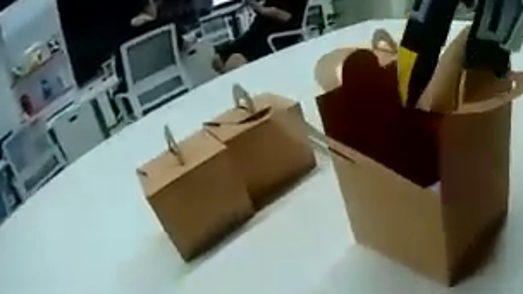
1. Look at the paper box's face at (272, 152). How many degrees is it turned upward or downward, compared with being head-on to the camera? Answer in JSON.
{"direction": "down", "degrees": 15}
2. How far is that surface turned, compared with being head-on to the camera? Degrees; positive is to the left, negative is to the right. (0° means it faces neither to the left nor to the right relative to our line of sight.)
-28
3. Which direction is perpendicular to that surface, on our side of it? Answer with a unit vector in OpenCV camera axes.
(0.43, 0.22, -0.88)
